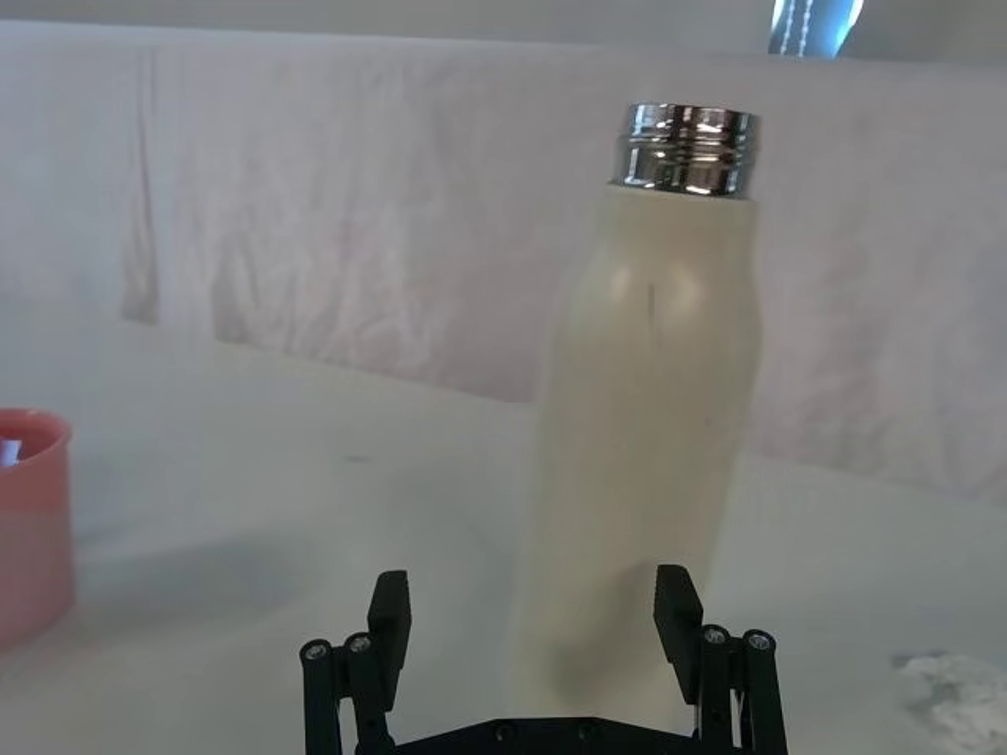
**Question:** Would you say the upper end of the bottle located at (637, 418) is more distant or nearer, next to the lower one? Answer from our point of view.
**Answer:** Nearer.

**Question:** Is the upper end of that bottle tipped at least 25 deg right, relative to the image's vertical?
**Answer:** No.

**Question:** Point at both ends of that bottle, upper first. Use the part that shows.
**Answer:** (713, 107) and (559, 728)

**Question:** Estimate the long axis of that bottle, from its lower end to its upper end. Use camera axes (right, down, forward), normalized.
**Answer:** (0.18, -0.95, -0.25)

